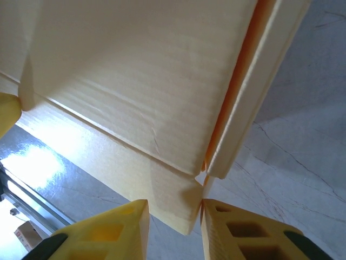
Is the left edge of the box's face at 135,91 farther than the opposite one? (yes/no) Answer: yes
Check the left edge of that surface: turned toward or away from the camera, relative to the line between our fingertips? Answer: away
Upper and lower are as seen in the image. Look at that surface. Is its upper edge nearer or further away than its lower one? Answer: nearer
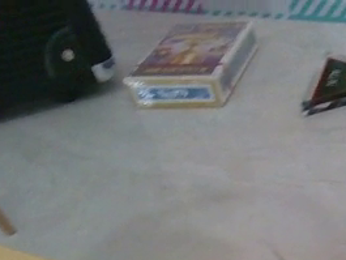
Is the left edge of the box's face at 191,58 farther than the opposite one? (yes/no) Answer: yes
